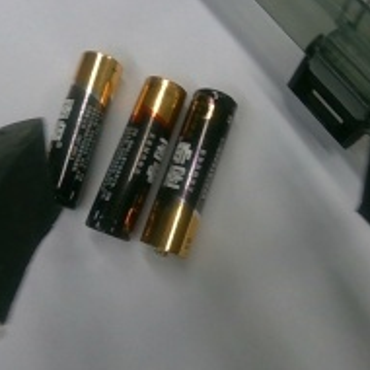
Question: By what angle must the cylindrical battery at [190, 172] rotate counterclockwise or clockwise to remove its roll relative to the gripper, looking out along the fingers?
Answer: Turn it counterclockwise by 21 degrees.

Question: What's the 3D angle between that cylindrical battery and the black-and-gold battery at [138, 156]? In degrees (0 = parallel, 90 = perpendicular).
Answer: 2 degrees.

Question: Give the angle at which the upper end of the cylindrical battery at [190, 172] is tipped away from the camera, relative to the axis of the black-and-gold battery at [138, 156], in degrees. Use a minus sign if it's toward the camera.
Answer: 0

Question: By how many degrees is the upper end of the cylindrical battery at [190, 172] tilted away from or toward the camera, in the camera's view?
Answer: Away by 7 degrees.

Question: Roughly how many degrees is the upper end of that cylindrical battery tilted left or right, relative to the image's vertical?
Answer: Right by 19 degrees.

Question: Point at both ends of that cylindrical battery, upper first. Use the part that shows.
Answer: [218, 91] and [162, 254]

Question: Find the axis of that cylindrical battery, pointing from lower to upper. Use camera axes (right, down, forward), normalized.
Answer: x=0.33, y=-0.94, z=0.09

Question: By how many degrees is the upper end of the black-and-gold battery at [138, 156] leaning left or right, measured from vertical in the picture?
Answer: Right by 22 degrees.

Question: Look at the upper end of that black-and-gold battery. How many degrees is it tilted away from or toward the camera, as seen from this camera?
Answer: Away by 7 degrees.

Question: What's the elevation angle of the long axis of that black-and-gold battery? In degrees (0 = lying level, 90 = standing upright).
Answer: 2 degrees.

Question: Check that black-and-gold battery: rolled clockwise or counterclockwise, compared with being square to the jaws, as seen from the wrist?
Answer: Clockwise.

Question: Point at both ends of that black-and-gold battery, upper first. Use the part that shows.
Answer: [169, 80] and [107, 233]

